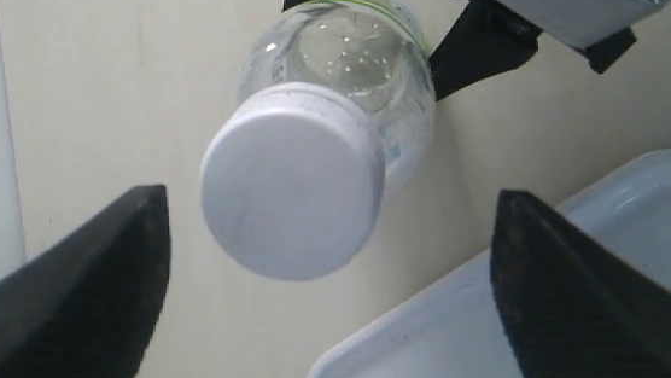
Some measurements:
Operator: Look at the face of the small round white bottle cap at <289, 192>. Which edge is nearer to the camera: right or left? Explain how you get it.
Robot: Normal (right, down, forward): (-0.16, 0.34, -0.93)
Result: Right.
